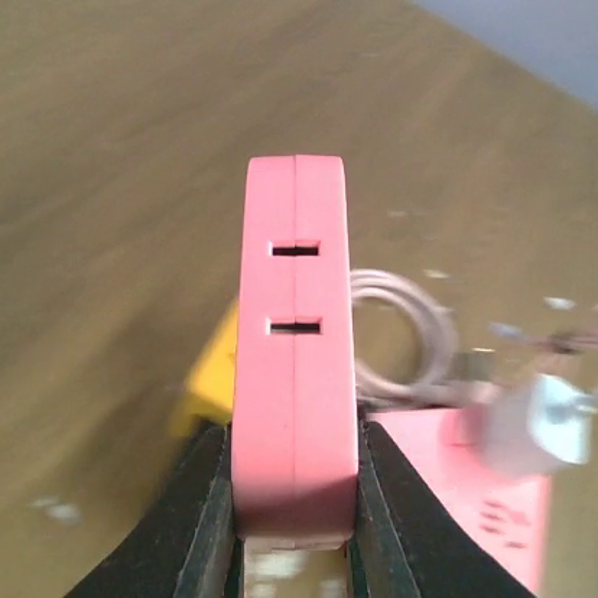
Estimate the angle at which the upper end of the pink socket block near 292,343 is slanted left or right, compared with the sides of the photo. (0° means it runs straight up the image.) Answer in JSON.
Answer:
{"direction": "right", "degrees": 1}
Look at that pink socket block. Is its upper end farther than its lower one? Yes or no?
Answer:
yes
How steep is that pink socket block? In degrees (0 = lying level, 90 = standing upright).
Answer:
9°
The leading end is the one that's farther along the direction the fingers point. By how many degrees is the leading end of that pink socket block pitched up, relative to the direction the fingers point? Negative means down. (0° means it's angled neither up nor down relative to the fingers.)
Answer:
37
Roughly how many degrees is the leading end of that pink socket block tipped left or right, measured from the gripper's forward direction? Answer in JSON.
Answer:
{"direction": "right", "degrees": 1}
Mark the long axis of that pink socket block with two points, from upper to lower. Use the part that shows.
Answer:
293,156 and 290,548
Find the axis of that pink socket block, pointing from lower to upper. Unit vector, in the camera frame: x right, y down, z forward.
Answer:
(0.00, -0.92, 0.40)
